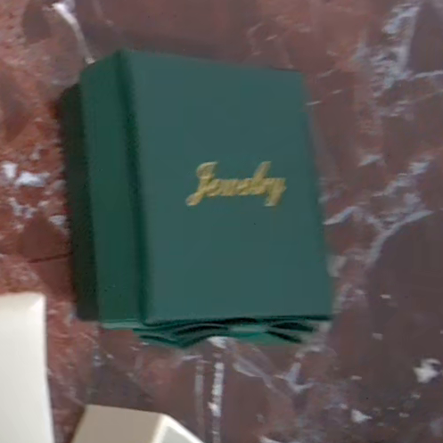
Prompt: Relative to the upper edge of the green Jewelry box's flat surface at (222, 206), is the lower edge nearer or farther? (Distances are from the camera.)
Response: Nearer

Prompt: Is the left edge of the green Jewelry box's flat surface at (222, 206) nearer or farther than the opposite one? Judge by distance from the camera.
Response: Nearer

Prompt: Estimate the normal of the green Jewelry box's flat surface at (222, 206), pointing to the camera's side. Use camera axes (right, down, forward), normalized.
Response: (0.78, -0.17, -0.61)

